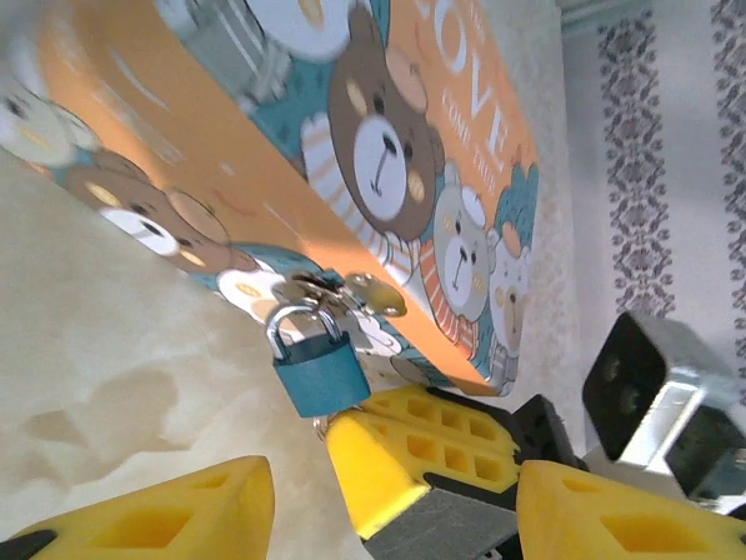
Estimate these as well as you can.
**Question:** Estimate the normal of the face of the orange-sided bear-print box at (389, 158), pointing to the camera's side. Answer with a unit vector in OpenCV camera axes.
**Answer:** [0.82, -0.08, -0.57]

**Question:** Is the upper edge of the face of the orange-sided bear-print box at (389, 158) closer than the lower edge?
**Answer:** No.

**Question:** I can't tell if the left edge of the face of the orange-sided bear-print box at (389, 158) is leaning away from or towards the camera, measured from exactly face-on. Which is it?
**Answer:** Towards.

